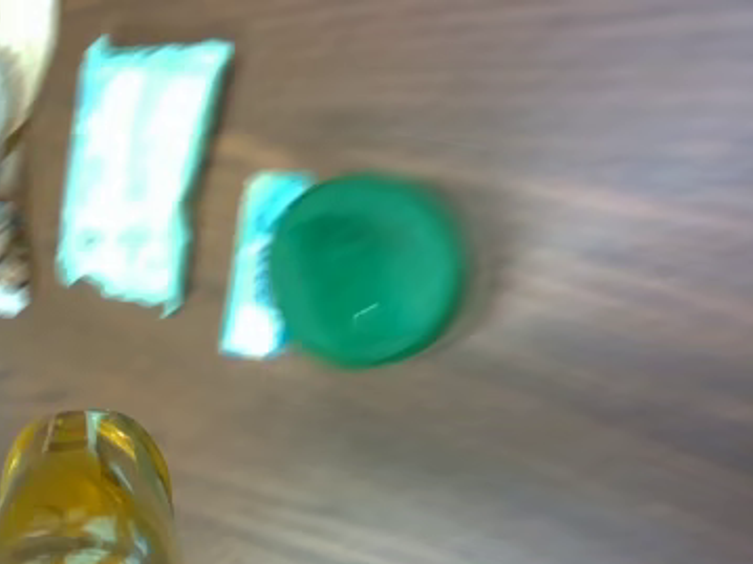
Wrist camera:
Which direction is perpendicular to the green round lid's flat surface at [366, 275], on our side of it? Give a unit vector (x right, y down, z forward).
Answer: x=-0.27, y=0.02, z=-0.96
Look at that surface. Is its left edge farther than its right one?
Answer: yes
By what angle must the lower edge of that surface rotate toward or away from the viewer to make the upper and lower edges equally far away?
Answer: turn it 1° toward the viewer
